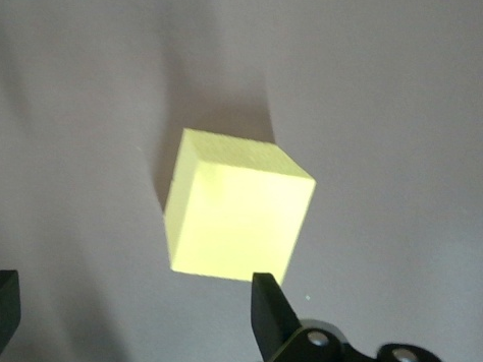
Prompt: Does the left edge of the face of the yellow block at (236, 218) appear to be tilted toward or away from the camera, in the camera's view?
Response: toward

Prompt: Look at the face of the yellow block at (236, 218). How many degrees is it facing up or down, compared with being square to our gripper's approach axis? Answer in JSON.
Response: {"direction": "down", "degrees": 12}

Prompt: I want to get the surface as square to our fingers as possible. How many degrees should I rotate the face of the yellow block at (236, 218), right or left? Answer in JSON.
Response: {"turn": "left", "degrees": 3}

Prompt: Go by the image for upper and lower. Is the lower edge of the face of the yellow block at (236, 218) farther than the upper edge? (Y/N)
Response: Y

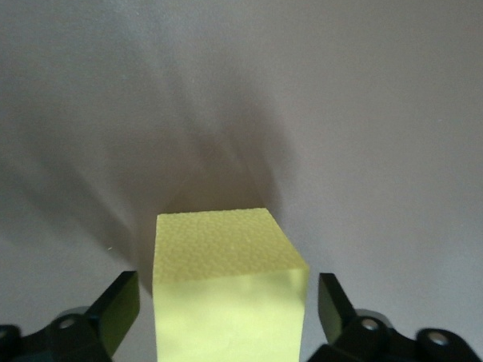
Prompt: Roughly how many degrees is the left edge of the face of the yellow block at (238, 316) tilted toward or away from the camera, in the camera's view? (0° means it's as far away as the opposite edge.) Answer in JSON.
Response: {"direction": "toward", "degrees": 16}

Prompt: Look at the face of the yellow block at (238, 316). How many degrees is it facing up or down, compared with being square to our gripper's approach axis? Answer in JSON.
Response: {"direction": "down", "degrees": 12}

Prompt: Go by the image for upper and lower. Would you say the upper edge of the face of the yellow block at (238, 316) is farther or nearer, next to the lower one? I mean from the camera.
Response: nearer

